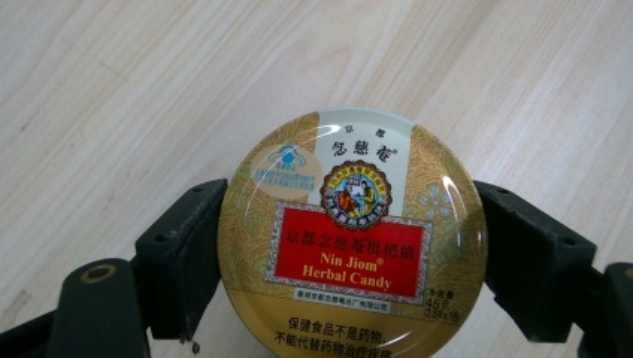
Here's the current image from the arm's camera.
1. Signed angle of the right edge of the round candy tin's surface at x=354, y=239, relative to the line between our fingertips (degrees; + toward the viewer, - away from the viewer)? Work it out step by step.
Normal (right, down, forward): [-0.05, -0.07, -1.00]
Line between the fingertips: [1.00, 0.01, 0.00]
Result: 3
